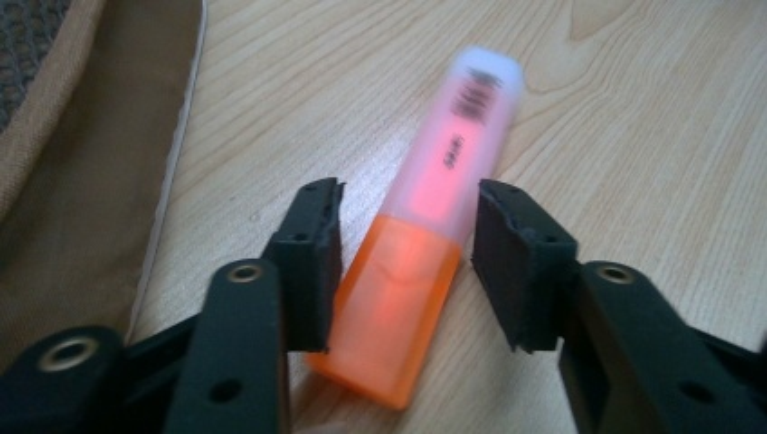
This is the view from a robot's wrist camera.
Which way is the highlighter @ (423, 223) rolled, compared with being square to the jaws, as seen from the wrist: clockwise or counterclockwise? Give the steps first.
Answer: Ends: upper (495, 53); lower (351, 389)
Axis, lower to upper (right, down, forward): (0.39, -0.80, 0.45)
Fingers: (0.00, -0.30, 0.95)
Result: CW
